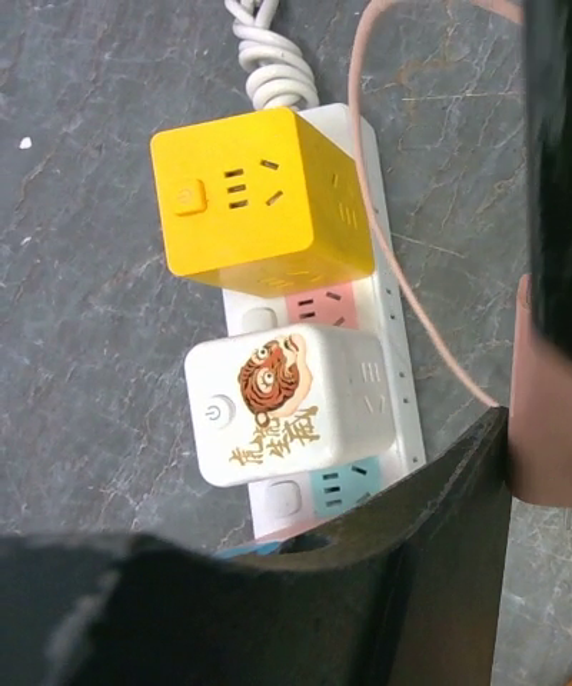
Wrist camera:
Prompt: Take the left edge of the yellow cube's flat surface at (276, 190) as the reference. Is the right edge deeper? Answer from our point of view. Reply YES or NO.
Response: NO

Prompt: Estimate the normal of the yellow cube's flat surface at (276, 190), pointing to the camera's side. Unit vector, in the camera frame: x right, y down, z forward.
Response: [-0.50, -0.06, -0.87]

